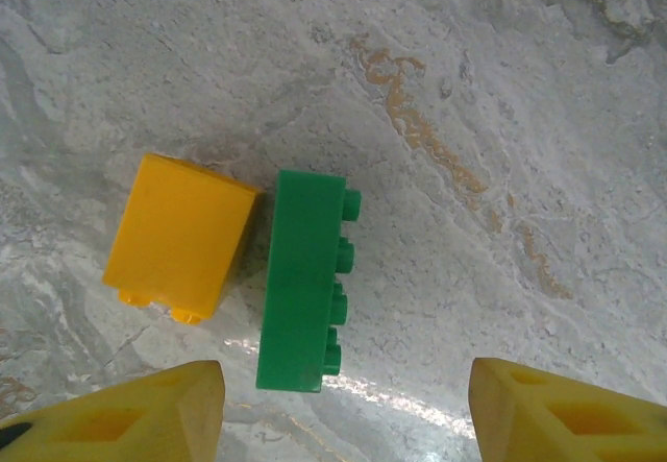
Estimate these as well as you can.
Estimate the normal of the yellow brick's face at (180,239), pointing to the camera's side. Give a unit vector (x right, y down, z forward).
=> (0.08, 0.12, -0.99)
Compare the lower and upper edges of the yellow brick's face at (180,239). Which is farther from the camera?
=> lower
